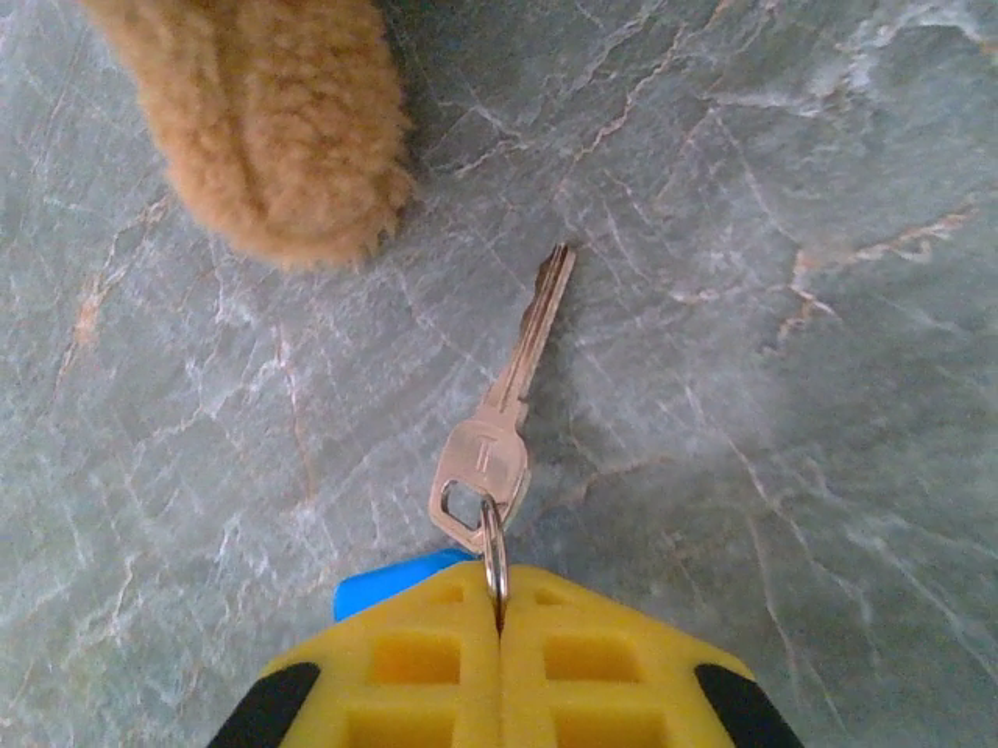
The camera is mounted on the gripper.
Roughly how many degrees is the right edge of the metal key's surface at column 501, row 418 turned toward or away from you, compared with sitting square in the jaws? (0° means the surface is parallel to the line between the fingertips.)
Toward me by 34 degrees.
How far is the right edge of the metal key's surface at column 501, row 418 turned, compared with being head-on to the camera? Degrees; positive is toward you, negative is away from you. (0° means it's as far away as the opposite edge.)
36
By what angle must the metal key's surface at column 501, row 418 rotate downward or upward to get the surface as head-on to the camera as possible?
Turn it downward by 16 degrees.
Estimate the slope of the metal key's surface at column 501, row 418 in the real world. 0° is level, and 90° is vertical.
19 degrees.
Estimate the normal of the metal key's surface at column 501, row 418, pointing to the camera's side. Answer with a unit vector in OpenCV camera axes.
[-0.57, -0.28, -0.77]
